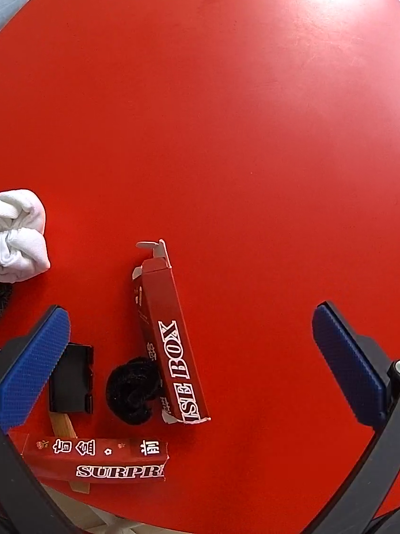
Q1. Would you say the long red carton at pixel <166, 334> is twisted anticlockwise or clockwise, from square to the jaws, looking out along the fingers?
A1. Anticlockwise.

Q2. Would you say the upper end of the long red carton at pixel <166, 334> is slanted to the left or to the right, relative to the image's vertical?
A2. To the left.

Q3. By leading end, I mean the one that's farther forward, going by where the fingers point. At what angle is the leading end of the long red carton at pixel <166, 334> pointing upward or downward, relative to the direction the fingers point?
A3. 55 degrees upward.

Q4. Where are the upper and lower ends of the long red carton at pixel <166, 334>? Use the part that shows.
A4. <145, 241> and <191, 424>

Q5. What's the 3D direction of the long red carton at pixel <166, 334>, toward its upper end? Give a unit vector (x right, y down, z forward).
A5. (-0.26, -0.95, 0.19)

